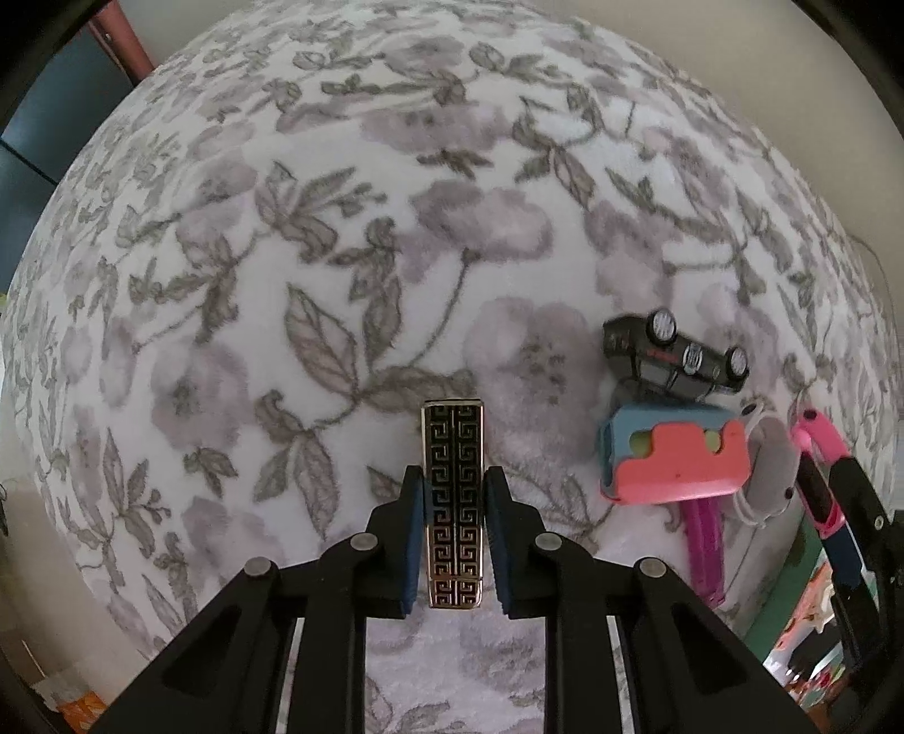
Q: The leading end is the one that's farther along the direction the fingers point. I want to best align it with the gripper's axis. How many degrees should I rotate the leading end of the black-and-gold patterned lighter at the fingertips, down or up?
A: Turn it down by 75°
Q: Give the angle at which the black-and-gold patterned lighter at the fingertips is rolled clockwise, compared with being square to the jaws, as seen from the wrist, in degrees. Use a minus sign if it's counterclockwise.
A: 0
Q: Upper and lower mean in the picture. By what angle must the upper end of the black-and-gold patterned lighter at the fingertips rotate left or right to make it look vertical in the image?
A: Turn it left by 1°
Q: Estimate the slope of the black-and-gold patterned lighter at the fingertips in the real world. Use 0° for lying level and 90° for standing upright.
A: 7°
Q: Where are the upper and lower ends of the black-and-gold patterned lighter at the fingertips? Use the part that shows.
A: (456, 398) and (452, 609)
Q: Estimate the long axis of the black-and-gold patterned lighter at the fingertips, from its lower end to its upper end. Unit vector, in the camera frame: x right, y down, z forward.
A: [0.01, -1.00, 0.05]
